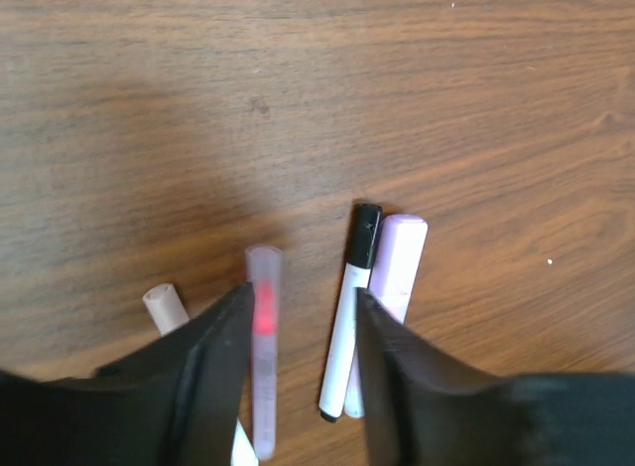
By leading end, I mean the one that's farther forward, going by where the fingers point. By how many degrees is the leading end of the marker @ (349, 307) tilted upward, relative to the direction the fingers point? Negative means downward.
56
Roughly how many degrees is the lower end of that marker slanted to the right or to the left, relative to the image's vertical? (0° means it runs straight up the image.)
11° left
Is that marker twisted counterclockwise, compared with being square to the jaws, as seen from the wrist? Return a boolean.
False
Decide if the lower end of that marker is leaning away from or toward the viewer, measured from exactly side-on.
Away
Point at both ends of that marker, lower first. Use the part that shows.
(326, 420) and (369, 203)
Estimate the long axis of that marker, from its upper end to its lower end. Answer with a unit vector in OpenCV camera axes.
x=-0.16, y=0.95, z=0.25
